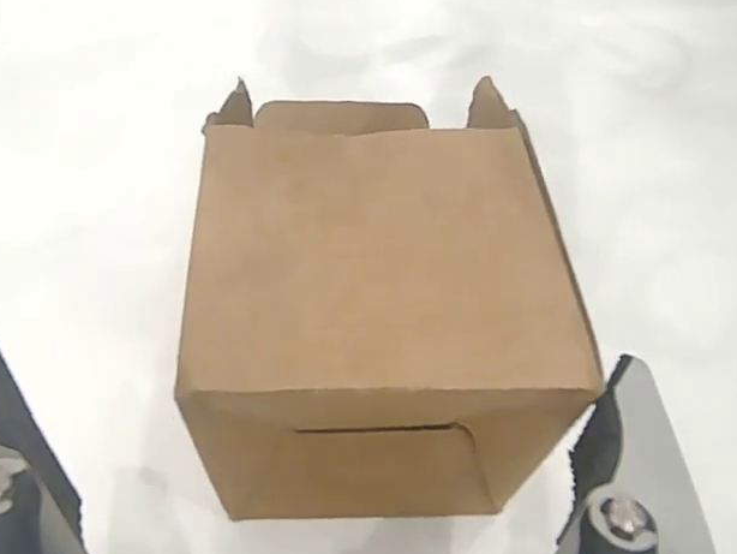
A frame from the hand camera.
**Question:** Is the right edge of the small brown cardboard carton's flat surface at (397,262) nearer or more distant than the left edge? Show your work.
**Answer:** Normal (right, down, forward): [0.08, -0.62, -0.78]
Result: more distant

